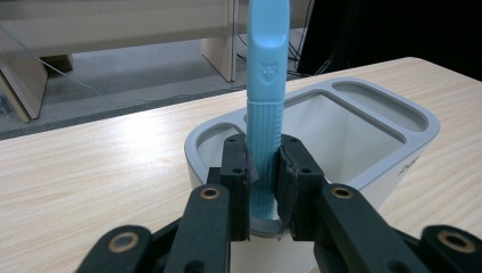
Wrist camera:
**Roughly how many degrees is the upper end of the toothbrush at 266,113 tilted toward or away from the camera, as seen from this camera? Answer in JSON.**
{"direction": "toward", "degrees": 20}

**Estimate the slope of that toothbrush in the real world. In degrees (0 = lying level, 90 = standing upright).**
72 degrees

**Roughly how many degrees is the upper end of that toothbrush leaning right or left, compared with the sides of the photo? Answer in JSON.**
{"direction": "right", "degrees": 2}

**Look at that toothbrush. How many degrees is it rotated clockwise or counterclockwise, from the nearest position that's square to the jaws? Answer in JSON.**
{"direction": "none", "degrees": 0}

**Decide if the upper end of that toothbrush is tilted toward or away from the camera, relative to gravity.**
away

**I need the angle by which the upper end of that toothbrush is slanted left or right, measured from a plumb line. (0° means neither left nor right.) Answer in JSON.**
{"direction": "left", "degrees": 6}

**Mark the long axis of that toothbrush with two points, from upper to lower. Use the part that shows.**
270,0 and 262,218

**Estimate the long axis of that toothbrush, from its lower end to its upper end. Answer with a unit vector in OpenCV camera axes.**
[0.00, -0.93, -0.37]

